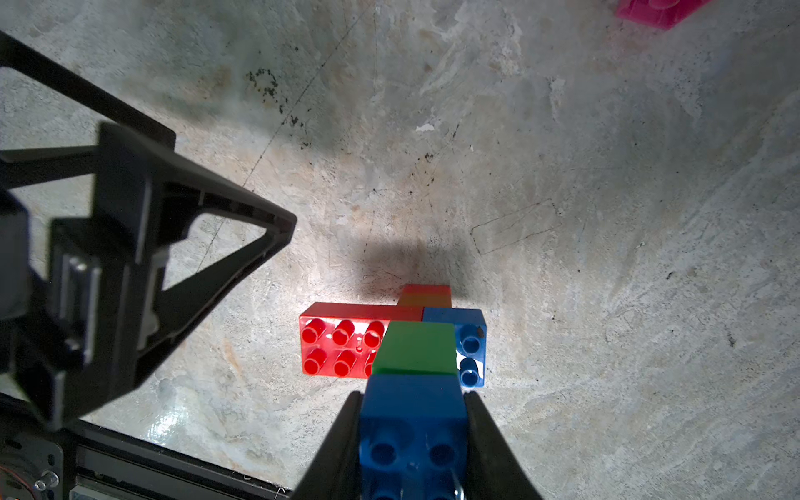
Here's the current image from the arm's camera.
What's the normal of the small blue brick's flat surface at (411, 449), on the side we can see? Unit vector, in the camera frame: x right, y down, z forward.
x=-0.02, y=-0.02, z=-1.00
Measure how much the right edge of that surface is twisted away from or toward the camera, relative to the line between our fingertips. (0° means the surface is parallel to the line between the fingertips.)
away by 1 deg
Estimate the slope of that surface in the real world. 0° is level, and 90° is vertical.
12 deg
